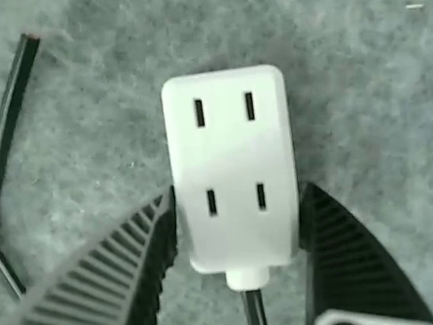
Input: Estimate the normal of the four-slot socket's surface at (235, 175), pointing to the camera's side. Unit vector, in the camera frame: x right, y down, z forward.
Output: [0.00, 0.29, -0.96]
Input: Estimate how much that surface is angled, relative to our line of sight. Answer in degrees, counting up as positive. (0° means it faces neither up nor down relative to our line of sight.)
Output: -18
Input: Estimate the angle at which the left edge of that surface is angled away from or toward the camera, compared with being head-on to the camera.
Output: 2 degrees toward the camera
